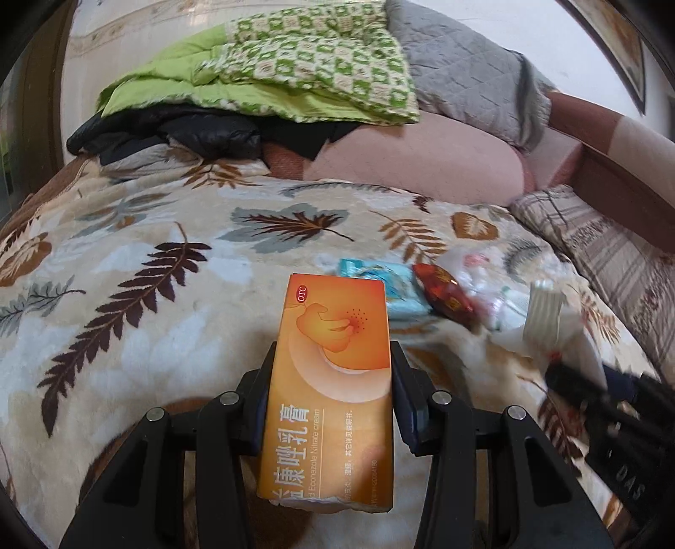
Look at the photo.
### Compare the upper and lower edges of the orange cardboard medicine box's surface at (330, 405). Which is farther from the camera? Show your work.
Normal (right, down, forward): x=0.12, y=-0.68, z=-0.72
Result: Upper

